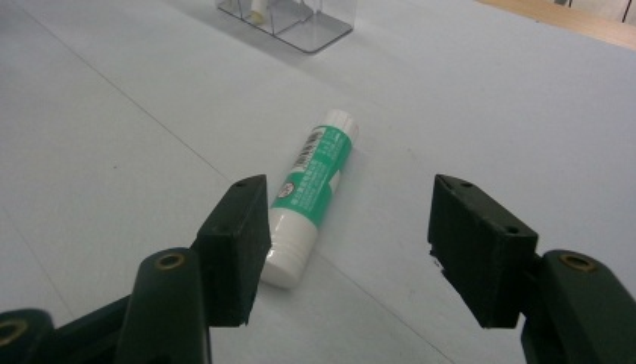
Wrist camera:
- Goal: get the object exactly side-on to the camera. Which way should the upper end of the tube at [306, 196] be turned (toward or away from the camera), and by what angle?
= turn it toward the camera by 34 degrees
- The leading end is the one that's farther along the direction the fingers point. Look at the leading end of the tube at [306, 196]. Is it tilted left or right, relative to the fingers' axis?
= right
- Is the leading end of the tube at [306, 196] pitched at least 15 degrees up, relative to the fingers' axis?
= yes
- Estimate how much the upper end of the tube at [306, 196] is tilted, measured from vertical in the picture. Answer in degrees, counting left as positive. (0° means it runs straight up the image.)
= -22
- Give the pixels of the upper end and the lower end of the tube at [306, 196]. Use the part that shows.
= [342, 111] and [270, 284]
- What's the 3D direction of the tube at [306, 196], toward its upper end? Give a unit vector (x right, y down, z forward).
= [0.31, -0.77, 0.56]
